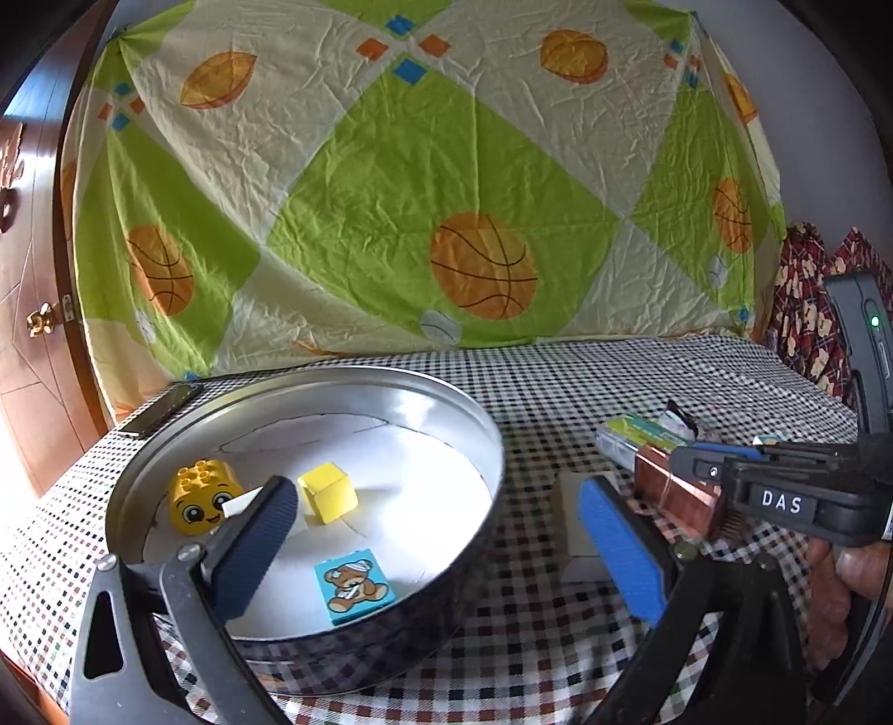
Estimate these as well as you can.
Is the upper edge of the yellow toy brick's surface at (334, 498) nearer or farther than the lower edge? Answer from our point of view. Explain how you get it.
Normal (right, down, forward): [0.72, 0.14, -0.68]
Result: Nearer.
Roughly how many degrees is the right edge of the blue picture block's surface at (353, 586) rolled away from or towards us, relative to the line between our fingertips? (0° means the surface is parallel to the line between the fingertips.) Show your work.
Normal (right, down, forward): [-0.09, -0.96, -0.25]
Line between the fingertips: [1.00, 0.01, 0.04]
Result: Towards by 6 degrees.
